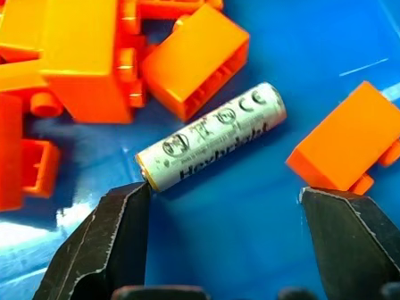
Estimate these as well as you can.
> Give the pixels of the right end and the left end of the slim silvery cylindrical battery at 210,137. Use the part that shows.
280,95 and 143,178
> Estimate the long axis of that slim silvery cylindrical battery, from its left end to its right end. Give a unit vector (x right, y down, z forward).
(0.84, -0.51, 0.17)
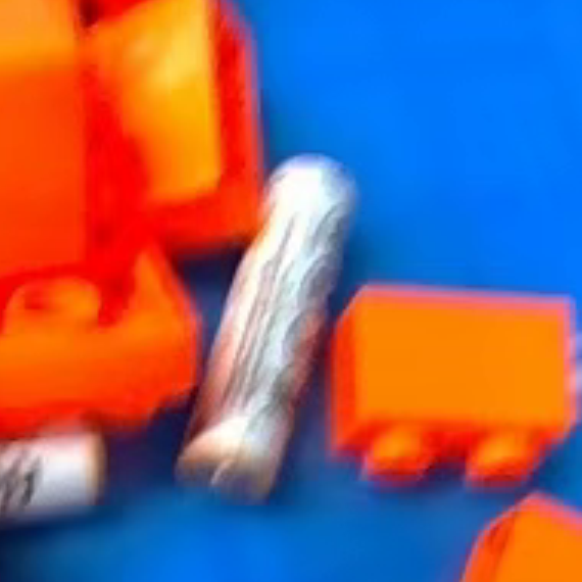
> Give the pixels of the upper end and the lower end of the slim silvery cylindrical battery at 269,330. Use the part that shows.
322,158 and 220,491
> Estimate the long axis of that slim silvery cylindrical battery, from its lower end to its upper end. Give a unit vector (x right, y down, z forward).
(0.24, -0.82, 0.52)
